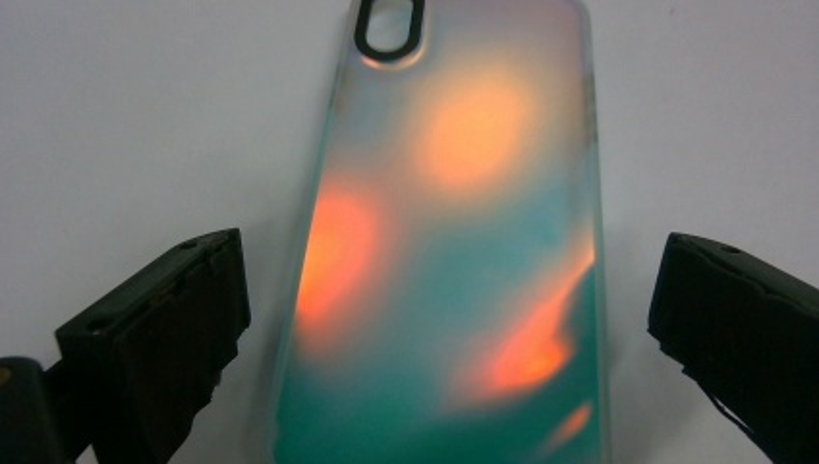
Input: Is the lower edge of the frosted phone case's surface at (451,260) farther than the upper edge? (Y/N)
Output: N
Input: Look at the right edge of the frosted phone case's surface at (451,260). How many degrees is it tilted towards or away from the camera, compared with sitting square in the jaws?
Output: 0°
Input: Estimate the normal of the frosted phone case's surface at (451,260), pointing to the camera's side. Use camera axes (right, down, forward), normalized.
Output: x=0.00, y=-0.33, z=-0.94
